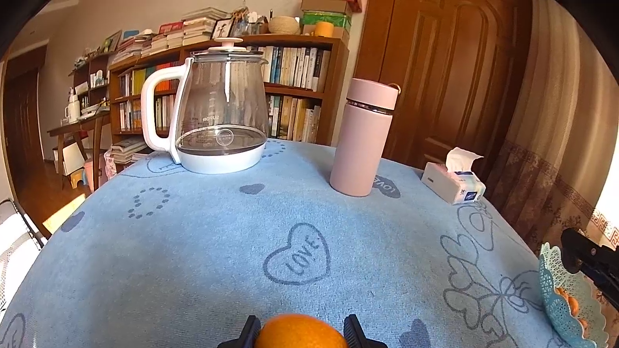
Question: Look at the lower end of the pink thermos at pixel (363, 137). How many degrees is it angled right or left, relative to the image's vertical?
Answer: left by 14°

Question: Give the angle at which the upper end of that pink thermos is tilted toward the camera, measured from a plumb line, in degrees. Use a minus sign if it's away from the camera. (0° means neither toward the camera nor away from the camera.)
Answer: 0

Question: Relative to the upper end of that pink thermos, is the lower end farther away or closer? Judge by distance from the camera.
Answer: farther away

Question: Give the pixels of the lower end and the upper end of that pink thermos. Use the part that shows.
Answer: (348, 196) and (377, 78)

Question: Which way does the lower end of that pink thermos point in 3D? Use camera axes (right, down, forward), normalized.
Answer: (-0.15, 0.90, 0.40)

